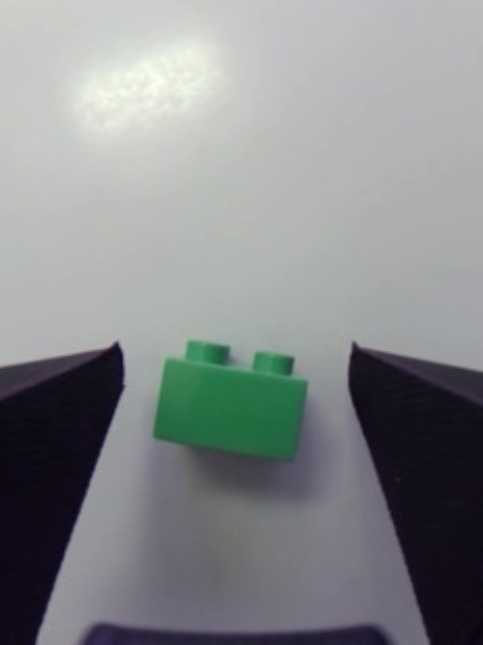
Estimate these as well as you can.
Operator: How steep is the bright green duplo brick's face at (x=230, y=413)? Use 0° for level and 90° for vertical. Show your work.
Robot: Normal (right, down, forward): [-0.02, -0.02, -1.00]
Up: [-0.03, -0.04, -1.00]
Result: 1°.
